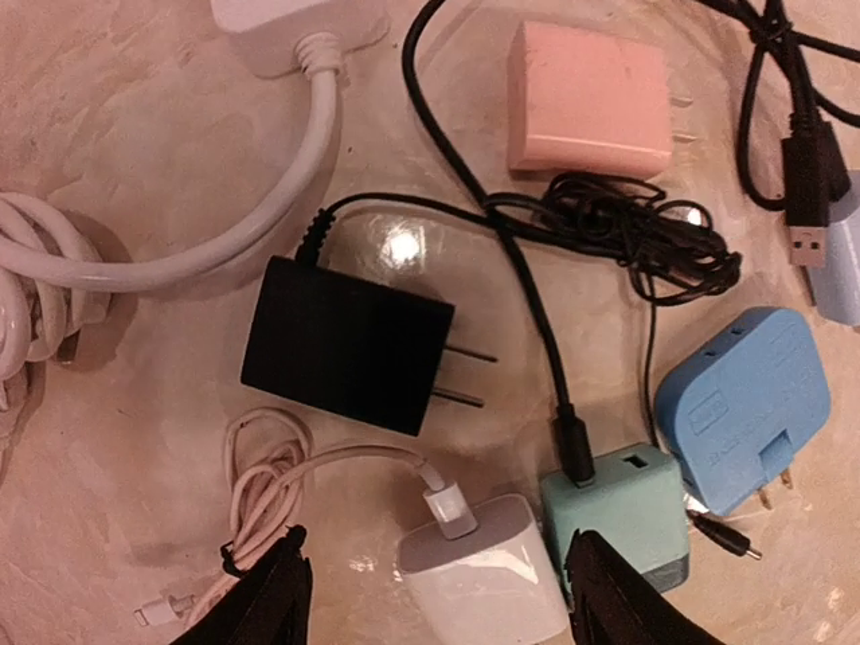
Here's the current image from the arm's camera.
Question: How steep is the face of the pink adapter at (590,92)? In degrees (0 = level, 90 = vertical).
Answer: 1 deg

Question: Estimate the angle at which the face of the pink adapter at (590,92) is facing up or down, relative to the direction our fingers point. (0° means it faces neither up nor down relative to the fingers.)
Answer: up by 22 deg

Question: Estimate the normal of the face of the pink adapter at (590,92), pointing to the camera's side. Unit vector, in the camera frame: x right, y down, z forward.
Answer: [0.01, 0.07, -1.00]

